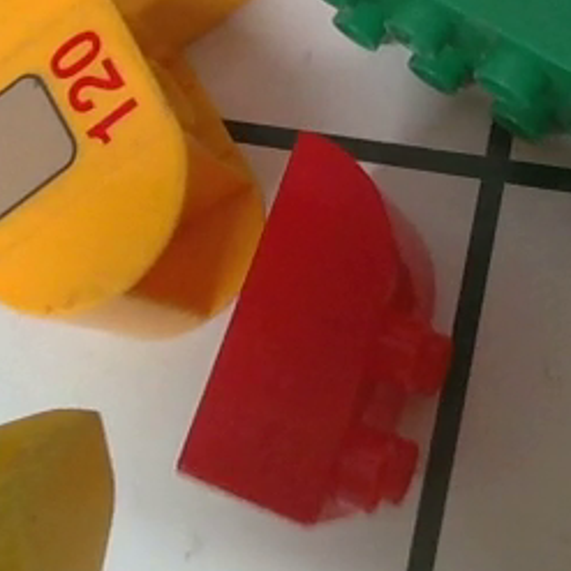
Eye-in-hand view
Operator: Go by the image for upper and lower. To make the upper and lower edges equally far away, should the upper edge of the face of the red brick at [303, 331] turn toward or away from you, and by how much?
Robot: turn it toward me by 5 deg
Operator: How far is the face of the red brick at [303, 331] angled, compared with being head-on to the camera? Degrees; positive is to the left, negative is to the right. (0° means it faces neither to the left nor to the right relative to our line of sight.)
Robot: 11
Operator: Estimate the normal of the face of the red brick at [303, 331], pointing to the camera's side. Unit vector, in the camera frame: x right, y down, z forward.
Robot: (-0.20, -0.13, -0.97)
